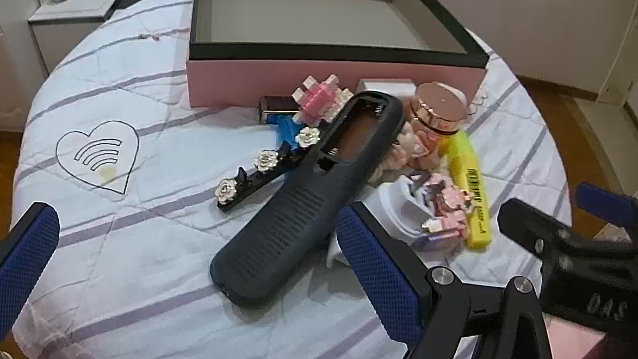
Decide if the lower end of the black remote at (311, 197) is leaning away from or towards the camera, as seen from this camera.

Towards

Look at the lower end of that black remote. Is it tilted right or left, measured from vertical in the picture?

Left

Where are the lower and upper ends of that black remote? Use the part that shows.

(224, 294) and (387, 91)

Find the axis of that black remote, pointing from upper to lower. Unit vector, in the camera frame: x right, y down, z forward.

(-0.60, 0.75, -0.28)

